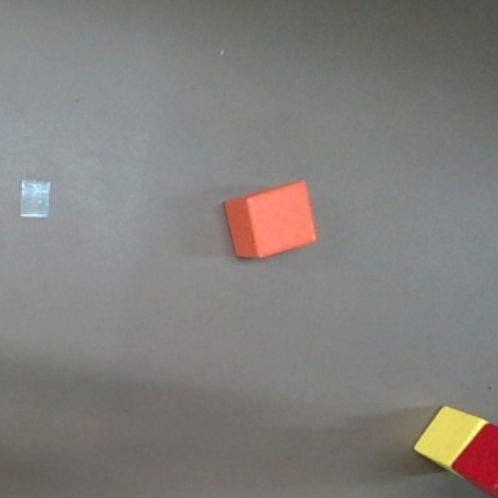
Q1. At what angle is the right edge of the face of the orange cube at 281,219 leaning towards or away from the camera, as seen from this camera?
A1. 25 degrees away

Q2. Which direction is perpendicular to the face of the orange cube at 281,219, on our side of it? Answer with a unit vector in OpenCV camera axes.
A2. (0.39, 0.02, -0.92)

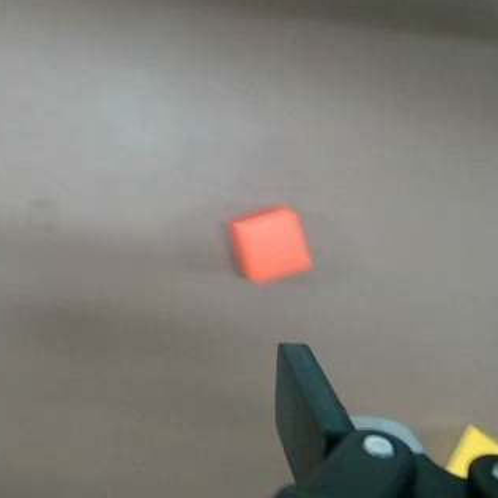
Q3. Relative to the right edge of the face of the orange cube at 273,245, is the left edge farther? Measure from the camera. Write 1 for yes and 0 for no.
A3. 0

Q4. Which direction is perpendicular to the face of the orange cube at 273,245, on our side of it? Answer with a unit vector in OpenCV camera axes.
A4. (0.21, 0.12, -0.97)

